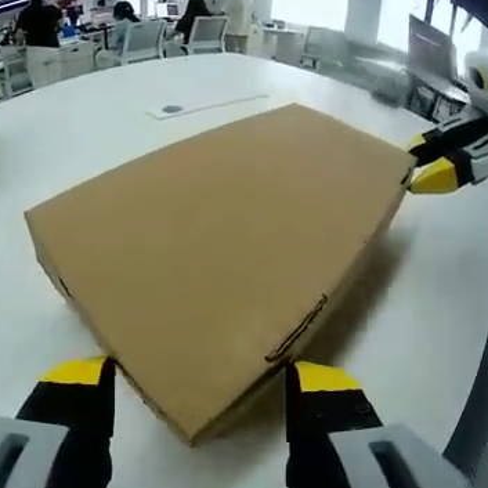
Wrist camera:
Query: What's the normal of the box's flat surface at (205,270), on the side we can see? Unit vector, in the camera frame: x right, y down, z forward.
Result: x=0.11, y=-0.66, z=-0.75
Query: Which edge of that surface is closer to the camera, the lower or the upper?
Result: lower
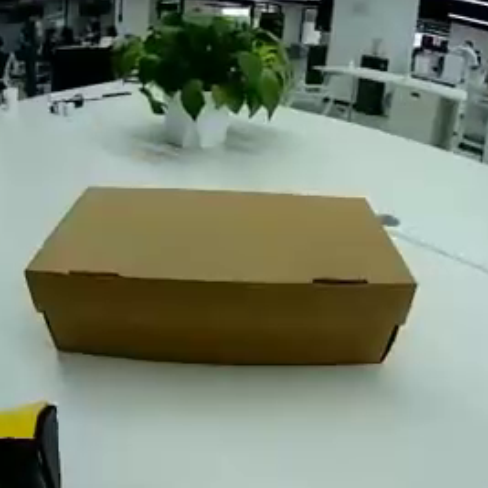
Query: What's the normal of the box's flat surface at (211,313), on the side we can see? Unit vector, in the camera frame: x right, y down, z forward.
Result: x=-0.01, y=0.55, z=-0.83
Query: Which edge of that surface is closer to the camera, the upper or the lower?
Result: upper
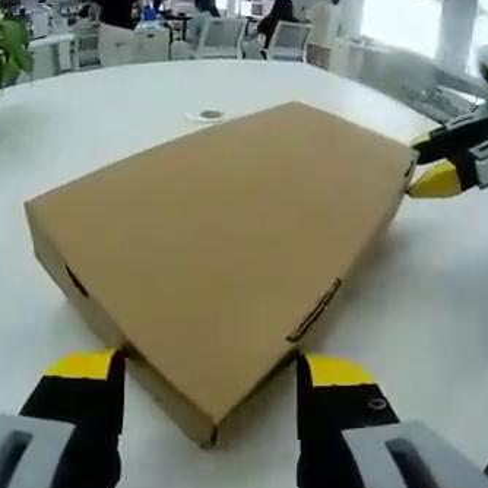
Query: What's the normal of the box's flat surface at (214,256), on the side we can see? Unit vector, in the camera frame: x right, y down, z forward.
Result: x=0.13, y=-0.70, z=-0.70
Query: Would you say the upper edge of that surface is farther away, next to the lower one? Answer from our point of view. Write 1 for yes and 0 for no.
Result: 1
